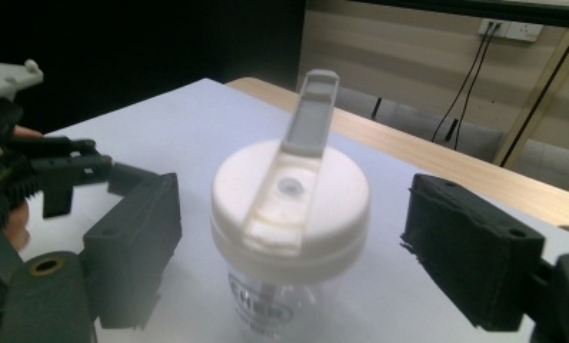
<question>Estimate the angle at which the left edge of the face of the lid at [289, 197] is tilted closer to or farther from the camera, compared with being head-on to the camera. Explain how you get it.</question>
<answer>Normal (right, down, forward): x=-0.04, y=-0.77, z=-0.64
Result: 2 degrees farther</answer>
